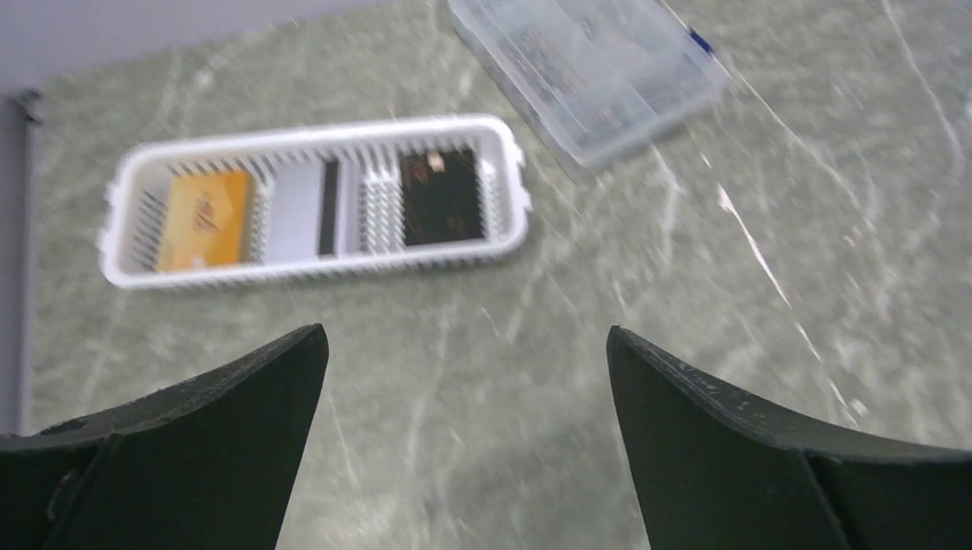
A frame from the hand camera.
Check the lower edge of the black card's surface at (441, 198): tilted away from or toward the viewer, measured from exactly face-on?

Toward the viewer.

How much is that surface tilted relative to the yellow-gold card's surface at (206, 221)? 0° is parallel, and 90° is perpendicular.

2°.

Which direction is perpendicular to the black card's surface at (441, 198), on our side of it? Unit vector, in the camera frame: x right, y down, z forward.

x=-0.03, y=-0.38, z=-0.92

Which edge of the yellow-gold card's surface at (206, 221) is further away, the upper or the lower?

The upper edge.

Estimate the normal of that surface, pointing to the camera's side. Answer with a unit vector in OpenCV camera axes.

x=-0.01, y=-0.41, z=-0.91

